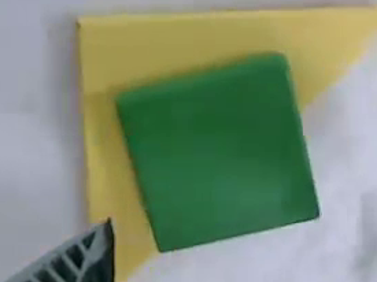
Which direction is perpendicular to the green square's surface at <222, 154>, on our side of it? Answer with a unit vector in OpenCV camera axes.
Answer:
x=-0.02, y=0.29, z=-0.96
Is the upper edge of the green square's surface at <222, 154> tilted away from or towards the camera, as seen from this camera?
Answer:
Towards
